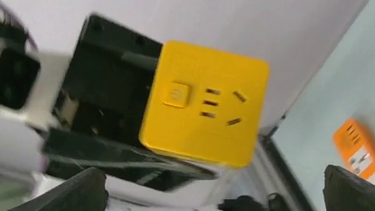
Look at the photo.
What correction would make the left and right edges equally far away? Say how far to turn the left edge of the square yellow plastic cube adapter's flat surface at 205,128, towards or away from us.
turn it towards us by 1°
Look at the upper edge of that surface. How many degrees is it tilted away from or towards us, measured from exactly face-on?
away by 8°
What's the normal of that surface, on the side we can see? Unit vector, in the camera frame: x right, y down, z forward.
x=-0.05, y=-0.19, z=-0.98
